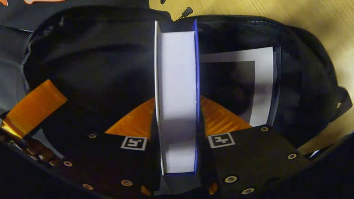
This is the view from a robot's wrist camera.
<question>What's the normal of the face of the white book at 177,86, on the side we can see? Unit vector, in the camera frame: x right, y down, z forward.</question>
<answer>[-0.03, 0.16, -0.99]</answer>
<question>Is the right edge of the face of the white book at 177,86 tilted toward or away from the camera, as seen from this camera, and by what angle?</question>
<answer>1° toward the camera</answer>
